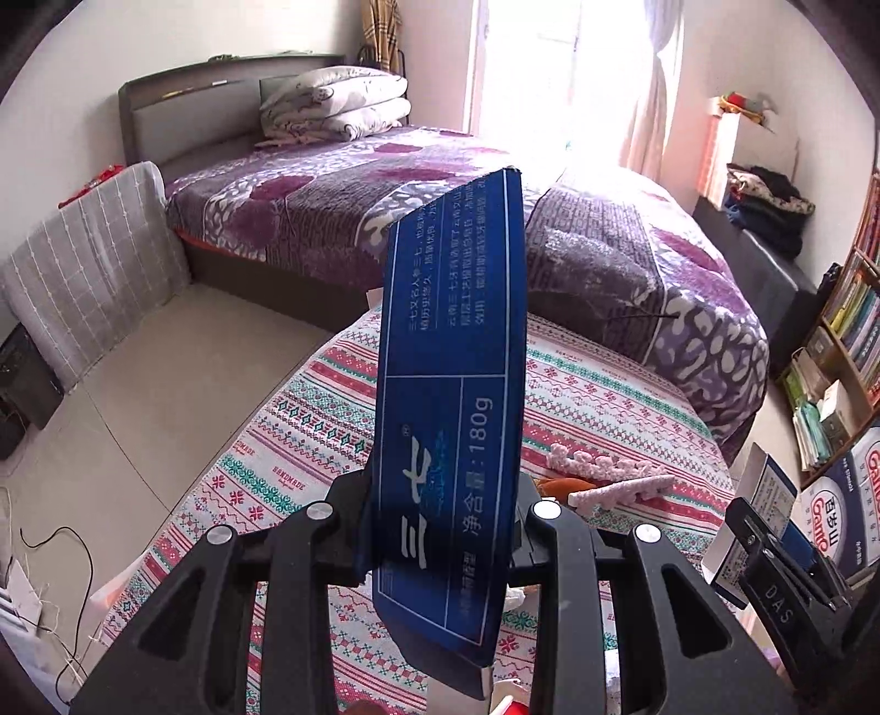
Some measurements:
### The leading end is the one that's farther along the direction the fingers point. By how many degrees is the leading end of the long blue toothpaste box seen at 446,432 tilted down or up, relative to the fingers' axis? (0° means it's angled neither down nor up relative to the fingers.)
Up by 69°.

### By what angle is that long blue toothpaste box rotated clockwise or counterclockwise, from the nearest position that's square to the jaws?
Clockwise by 3°.

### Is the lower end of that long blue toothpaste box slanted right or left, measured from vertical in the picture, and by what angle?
Left by 3°.

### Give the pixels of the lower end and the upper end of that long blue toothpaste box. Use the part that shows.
426,694 and 459,164

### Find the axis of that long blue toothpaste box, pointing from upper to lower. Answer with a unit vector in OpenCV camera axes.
[-0.06, 0.99, -0.12]

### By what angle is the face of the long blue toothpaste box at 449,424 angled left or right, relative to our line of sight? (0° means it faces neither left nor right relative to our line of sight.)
Left by 37°.

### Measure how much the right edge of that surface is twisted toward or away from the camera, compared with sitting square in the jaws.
Toward by 41°.

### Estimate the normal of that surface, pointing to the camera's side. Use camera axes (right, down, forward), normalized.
[-0.63, -0.13, -0.77]

